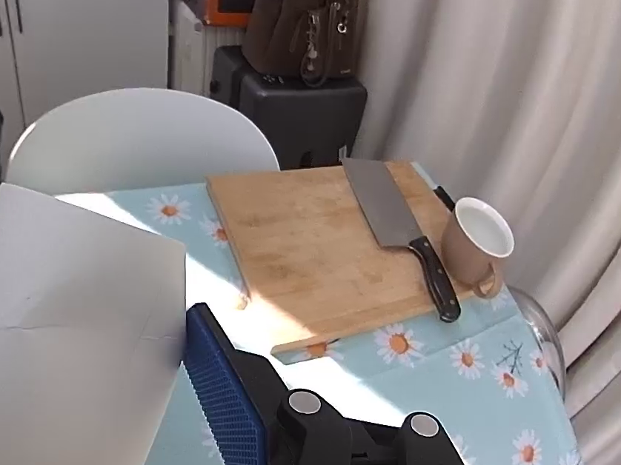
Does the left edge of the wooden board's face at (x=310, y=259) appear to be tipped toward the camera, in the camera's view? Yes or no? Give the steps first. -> Normal (right, down, forward): (0.29, -0.69, -0.66)
Result: yes
